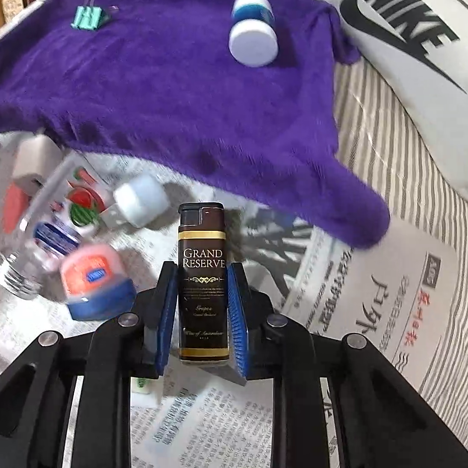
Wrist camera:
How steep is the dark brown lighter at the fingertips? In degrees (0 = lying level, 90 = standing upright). 4°
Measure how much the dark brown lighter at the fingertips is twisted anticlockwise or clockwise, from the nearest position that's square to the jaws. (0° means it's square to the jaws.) 4° anticlockwise
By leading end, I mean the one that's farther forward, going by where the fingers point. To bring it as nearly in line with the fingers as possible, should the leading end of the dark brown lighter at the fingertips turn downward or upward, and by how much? turn it 50° down
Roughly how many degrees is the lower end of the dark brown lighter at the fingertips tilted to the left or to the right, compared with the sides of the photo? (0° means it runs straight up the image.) 3° right
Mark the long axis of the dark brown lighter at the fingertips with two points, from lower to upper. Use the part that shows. x=206, y=365 and x=198, y=202
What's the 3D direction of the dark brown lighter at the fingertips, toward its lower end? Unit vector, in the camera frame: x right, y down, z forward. (0.09, 0.95, -0.30)
